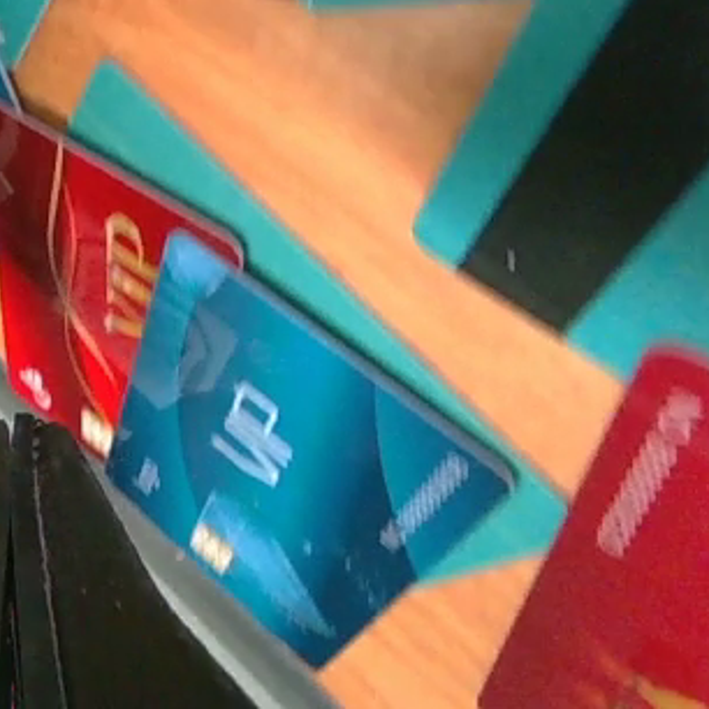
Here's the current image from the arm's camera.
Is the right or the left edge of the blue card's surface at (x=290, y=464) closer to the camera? right
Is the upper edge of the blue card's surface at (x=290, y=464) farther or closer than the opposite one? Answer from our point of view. closer
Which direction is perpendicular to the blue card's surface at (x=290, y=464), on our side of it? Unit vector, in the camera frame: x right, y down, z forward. [-0.52, 0.59, -0.62]
